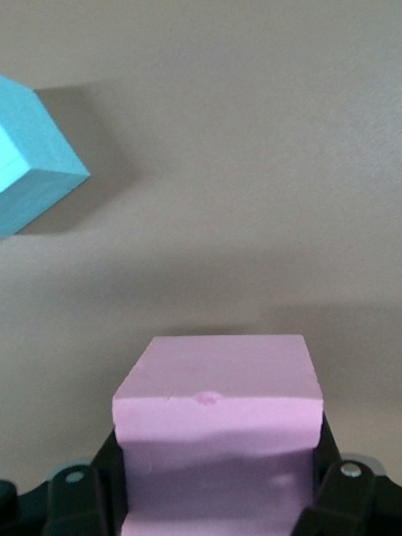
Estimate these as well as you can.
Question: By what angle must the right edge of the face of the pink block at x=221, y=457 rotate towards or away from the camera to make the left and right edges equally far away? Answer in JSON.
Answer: {"turn": "away", "degrees": 5}

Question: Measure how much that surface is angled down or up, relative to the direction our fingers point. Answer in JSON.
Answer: {"direction": "down", "degrees": 3}

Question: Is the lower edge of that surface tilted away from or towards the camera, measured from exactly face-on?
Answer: away

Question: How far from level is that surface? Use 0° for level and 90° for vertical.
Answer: 4 deg

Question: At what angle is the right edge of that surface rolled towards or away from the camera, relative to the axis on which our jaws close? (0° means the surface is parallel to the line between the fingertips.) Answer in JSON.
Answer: {"direction": "towards", "degrees": 1}

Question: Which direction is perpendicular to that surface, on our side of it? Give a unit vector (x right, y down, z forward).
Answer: (-0.12, 0.16, -0.98)

